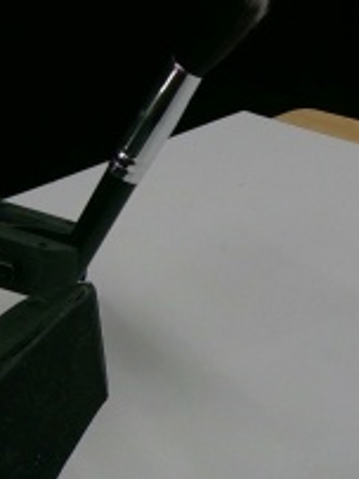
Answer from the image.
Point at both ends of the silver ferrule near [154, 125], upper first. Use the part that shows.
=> [190, 71] and [119, 178]
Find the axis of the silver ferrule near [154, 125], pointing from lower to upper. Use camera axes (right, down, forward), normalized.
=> (0.53, -0.70, -0.47)
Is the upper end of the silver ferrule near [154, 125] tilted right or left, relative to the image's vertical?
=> Right
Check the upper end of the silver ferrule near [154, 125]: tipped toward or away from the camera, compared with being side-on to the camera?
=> Toward the camera
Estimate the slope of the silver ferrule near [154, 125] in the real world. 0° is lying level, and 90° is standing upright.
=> 46 degrees
